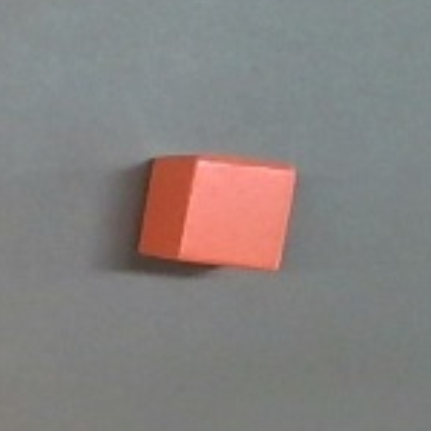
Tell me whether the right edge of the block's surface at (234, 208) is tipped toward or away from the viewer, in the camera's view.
away

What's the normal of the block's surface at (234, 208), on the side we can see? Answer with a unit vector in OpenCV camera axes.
x=0.42, y=0.01, z=-0.91

